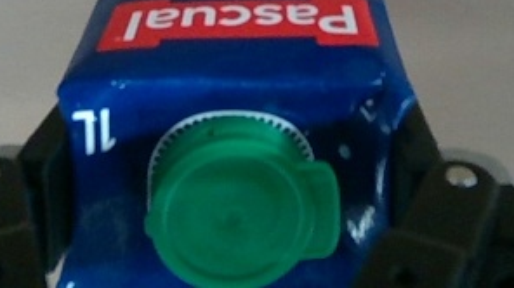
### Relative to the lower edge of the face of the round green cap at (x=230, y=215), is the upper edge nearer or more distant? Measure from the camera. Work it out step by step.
Normal (right, down, forward): [0.03, 0.41, -0.91]
Result: nearer

